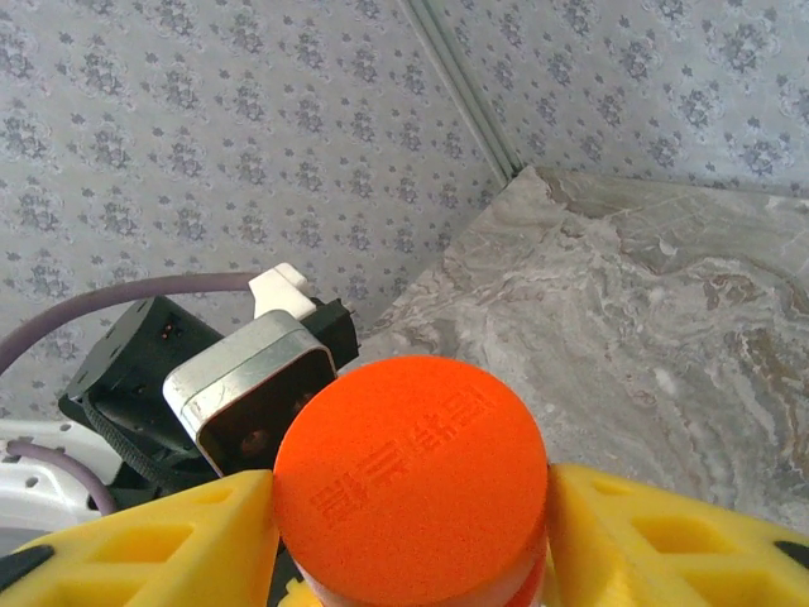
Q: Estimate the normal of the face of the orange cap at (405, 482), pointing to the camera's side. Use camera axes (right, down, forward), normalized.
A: (-0.13, -0.67, -0.73)
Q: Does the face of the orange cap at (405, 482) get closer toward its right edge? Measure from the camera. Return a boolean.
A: True
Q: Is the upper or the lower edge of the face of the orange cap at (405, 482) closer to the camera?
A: Lower.
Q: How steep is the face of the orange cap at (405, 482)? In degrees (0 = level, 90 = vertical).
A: 25°.
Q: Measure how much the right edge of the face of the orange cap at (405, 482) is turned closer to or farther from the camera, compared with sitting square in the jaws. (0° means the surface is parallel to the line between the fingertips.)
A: 7° closer.
